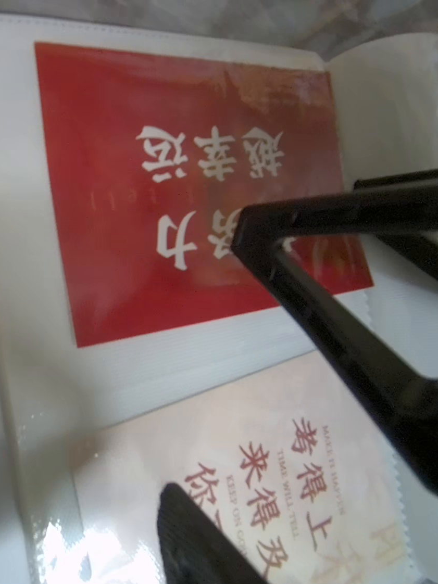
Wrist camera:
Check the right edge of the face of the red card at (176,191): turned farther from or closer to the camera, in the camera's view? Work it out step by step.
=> Normal (right, down, forward): [0.70, -0.12, -0.71]
Result: Farther from the camera
